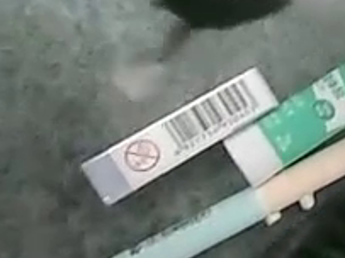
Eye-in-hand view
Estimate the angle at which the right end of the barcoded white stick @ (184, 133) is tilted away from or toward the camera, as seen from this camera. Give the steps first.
Ends: right (267, 84); left (92, 187)
Axis, left to right (right, down, forward): [0.85, -0.53, -0.08]
Result: Toward by 4 degrees
